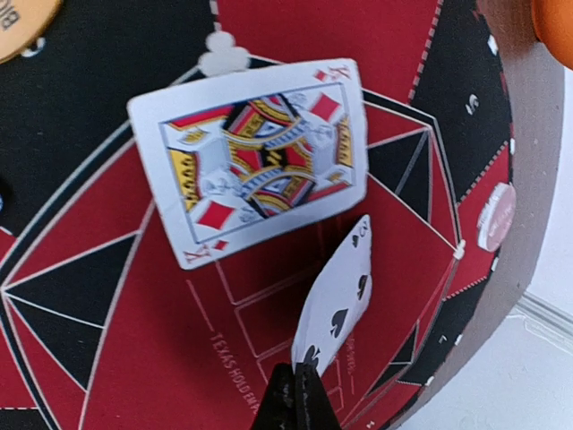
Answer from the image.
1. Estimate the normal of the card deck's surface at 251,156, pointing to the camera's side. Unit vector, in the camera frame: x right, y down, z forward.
[0.47, 0.33, -0.82]
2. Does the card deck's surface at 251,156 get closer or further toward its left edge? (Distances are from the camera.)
closer
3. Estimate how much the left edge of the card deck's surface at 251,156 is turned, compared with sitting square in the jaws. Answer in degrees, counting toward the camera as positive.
29
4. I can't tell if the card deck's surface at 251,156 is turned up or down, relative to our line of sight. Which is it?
down
